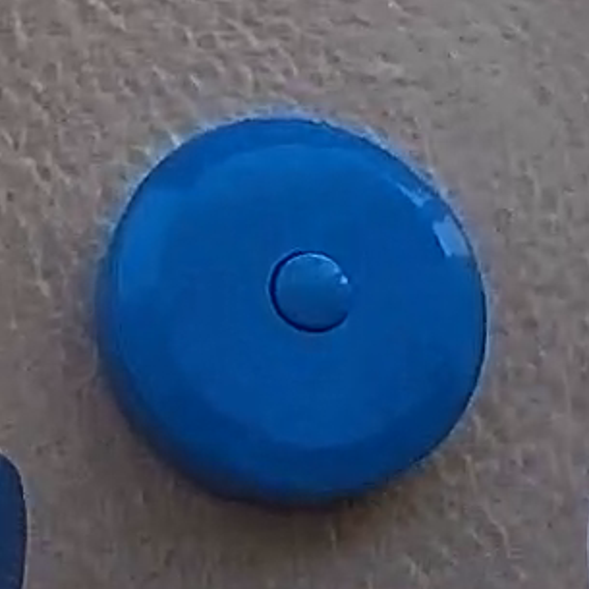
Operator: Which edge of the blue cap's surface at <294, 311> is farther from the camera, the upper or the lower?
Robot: upper
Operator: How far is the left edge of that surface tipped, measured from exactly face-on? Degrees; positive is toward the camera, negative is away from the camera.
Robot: 19
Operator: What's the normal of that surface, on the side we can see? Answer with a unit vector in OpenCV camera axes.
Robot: (0.31, -0.29, -0.91)
